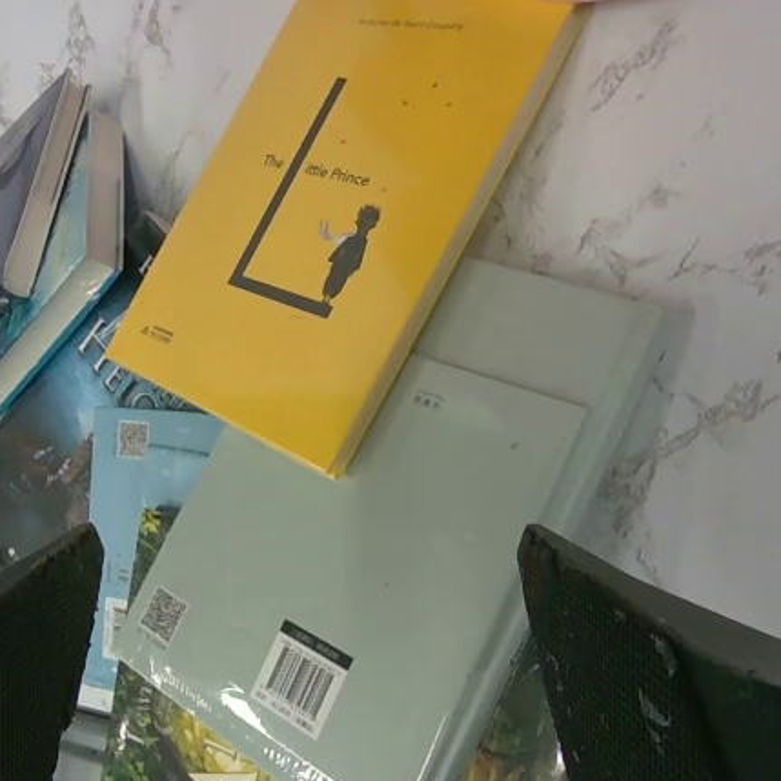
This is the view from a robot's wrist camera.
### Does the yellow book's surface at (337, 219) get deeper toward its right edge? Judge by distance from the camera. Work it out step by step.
Normal (right, down, forward): (-0.38, -0.33, -0.86)
Result: No

